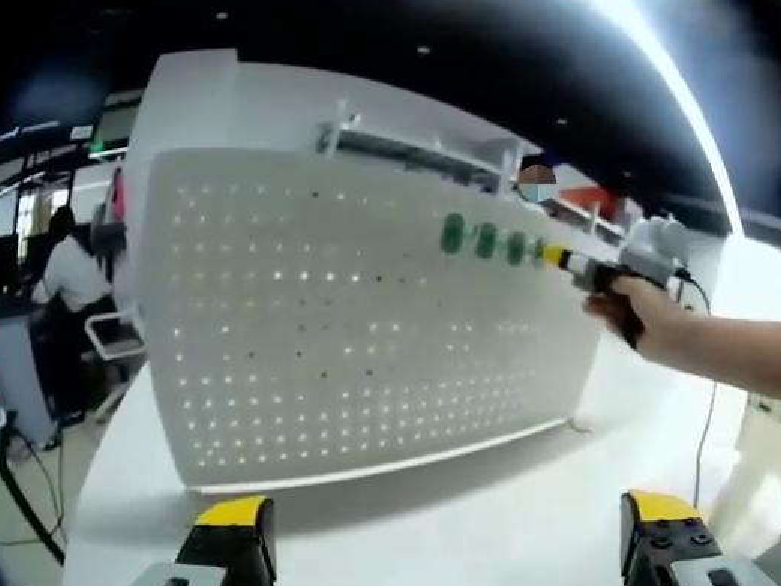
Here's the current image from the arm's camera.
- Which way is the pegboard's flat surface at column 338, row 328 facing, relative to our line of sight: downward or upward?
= down
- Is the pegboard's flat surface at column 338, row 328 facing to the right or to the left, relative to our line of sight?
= right
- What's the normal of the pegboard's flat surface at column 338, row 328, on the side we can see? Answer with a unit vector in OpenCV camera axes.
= x=0.38, y=0.21, z=-0.90
